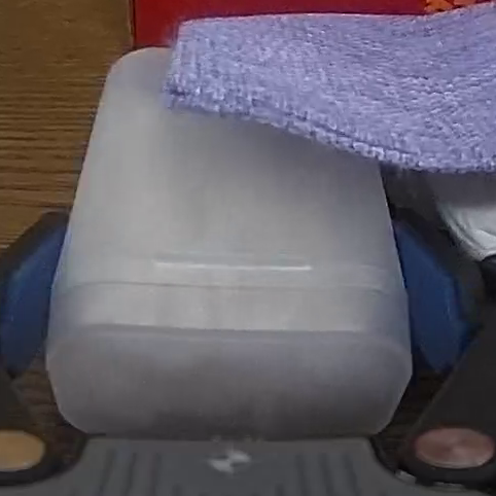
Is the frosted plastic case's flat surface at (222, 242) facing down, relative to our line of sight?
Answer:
no
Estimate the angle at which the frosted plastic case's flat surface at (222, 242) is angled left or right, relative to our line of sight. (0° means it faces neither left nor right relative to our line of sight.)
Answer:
right by 5 degrees
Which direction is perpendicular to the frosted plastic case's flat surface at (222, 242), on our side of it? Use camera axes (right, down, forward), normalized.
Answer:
[0.08, -0.65, -0.76]
